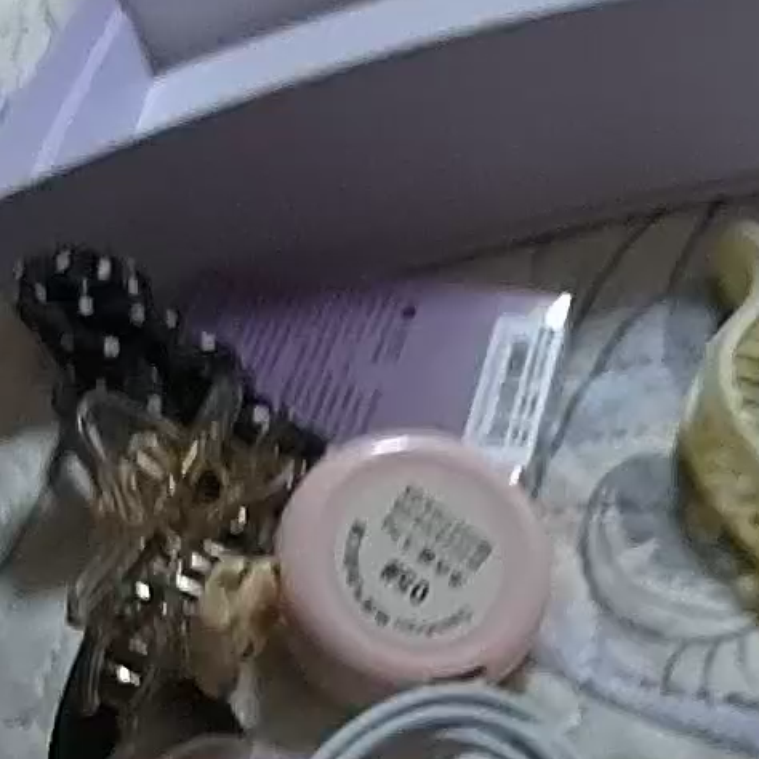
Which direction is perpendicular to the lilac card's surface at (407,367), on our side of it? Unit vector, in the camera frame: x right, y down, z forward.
x=-0.22, y=-0.60, z=-0.77
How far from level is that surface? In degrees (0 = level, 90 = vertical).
9 degrees
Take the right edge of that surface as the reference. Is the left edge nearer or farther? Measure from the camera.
Farther
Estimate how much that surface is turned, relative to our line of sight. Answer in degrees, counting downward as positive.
-38
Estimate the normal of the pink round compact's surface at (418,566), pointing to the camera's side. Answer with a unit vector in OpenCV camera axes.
x=0.13, y=-0.47, z=-0.87
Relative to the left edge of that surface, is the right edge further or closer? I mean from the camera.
Further
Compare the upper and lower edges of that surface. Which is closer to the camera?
The lower edge
